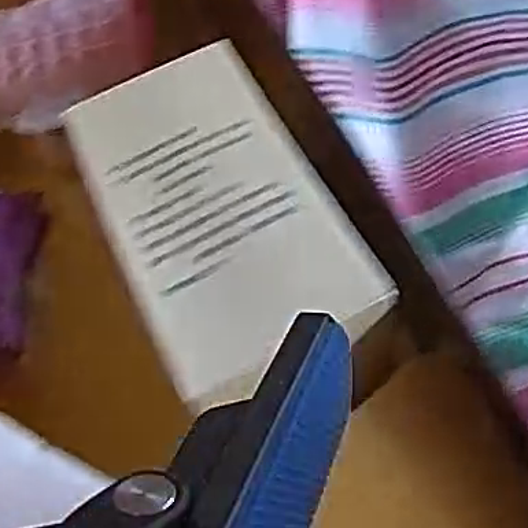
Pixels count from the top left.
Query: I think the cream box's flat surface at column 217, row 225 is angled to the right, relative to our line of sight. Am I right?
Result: No
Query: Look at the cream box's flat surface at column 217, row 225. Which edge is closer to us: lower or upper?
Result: Lower
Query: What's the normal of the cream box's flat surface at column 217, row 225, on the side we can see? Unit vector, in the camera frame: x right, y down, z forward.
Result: (-0.18, -0.53, -0.83)
